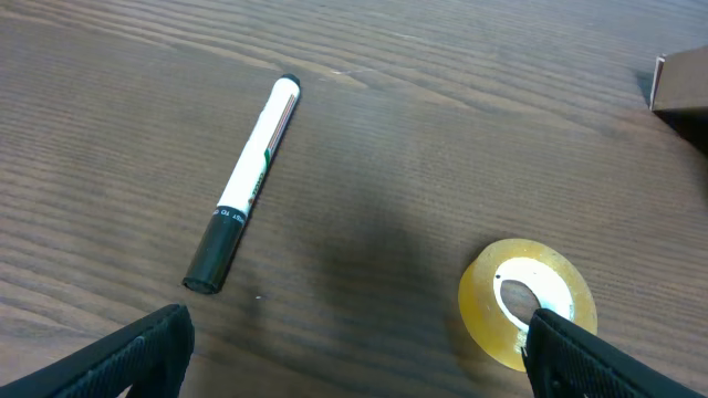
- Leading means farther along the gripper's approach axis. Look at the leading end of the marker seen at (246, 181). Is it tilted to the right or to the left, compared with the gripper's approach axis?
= Right.
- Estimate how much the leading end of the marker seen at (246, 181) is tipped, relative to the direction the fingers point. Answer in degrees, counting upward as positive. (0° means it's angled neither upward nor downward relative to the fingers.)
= 31
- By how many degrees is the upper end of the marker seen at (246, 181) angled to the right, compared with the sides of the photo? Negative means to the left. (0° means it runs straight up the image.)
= 24
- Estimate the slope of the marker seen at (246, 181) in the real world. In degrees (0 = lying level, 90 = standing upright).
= 1°.
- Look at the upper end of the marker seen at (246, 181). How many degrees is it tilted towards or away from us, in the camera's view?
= Away by 33°.
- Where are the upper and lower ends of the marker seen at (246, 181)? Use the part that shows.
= (293, 75) and (198, 291)
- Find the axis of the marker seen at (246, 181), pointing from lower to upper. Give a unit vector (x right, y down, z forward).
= [0.19, -0.82, 0.53]
